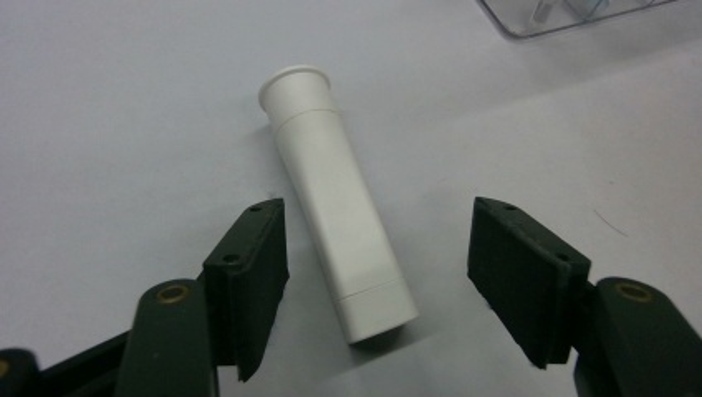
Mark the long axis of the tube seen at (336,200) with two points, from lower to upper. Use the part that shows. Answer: (383,332) and (289,66)
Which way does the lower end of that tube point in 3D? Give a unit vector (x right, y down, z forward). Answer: x=0.33, y=0.88, z=-0.34
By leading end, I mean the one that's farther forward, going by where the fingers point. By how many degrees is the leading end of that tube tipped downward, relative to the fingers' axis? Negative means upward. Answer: -52
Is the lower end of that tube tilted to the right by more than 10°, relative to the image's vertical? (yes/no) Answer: Yes
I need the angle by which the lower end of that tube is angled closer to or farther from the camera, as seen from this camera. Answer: Closer by 23°
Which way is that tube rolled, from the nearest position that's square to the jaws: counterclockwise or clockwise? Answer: CCW
